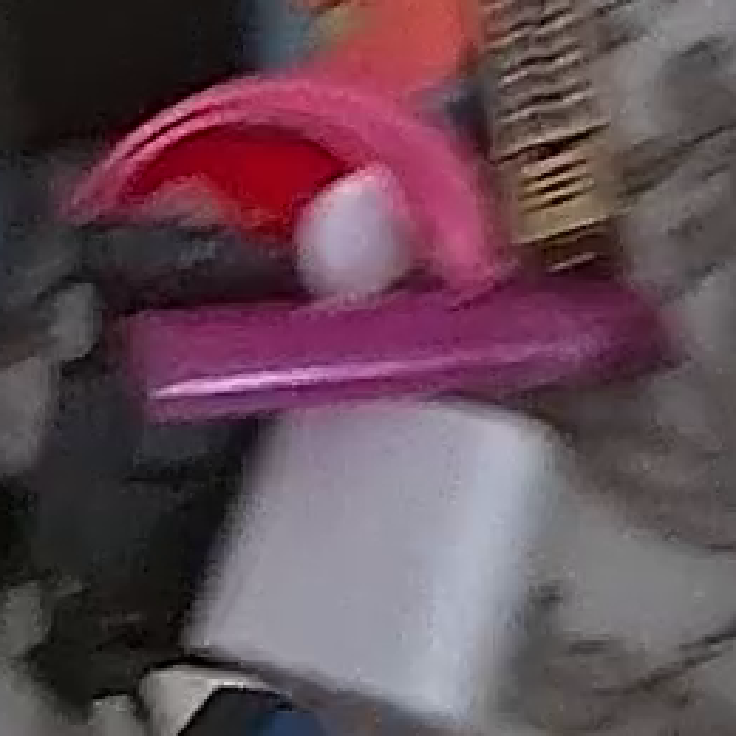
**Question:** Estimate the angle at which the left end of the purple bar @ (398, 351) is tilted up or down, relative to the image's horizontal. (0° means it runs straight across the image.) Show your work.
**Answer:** Ends: left (127, 370); right (670, 330)
Result: 4 degrees down

